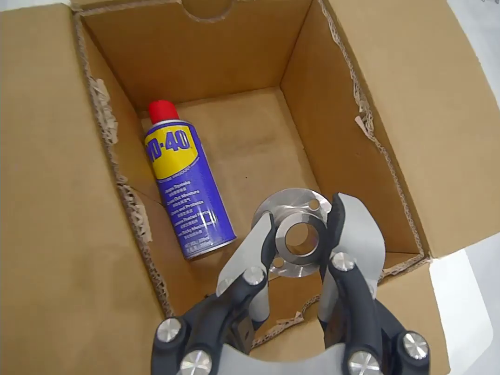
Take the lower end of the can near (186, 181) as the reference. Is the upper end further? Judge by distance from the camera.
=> Yes
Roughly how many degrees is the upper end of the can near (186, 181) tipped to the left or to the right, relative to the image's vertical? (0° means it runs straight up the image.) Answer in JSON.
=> {"direction": "left", "degrees": 19}
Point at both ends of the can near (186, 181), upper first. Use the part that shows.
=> (159, 100) and (210, 251)
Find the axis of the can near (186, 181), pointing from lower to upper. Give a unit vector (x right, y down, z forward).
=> x=-0.32, y=-0.93, z=0.19
